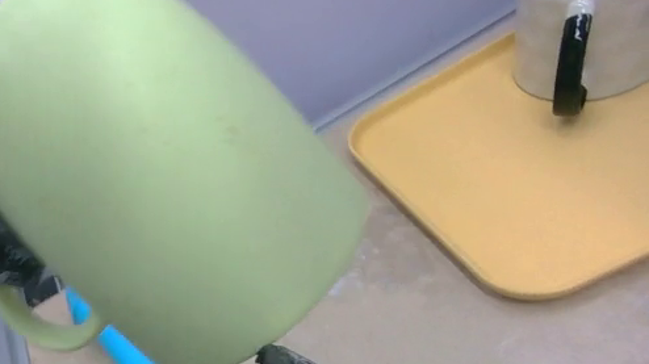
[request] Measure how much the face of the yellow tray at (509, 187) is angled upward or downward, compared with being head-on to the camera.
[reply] upward by 43°
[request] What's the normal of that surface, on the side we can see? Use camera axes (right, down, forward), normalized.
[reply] [-0.22, -0.70, -0.68]
